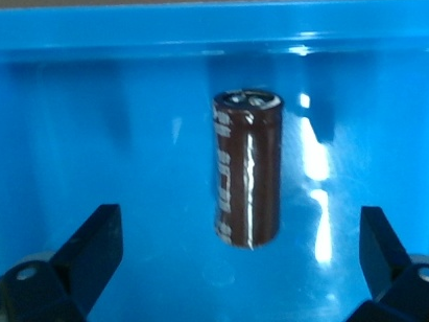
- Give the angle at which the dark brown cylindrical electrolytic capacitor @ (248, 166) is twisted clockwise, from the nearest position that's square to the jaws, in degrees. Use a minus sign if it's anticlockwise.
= 2
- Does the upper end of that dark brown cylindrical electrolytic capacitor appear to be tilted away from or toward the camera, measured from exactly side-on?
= toward the camera
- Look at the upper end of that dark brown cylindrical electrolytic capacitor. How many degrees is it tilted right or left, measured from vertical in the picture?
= 0°
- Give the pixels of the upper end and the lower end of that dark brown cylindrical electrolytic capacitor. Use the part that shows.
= (248, 90) and (248, 248)
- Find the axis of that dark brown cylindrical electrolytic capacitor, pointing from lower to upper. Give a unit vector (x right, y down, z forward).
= (-0.03, -0.91, -0.42)
